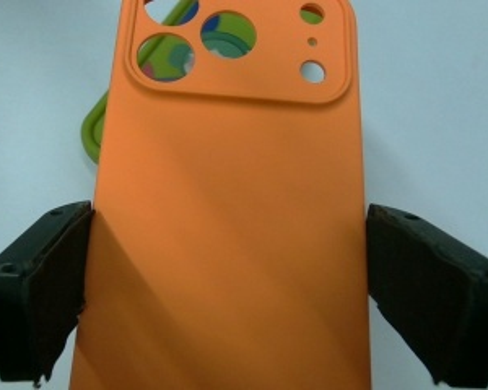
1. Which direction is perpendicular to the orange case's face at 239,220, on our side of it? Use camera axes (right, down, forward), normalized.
x=0.15, y=-0.16, z=-0.98
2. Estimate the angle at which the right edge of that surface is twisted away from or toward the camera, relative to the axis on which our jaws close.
0 deg
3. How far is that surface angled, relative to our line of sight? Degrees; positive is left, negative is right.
-8
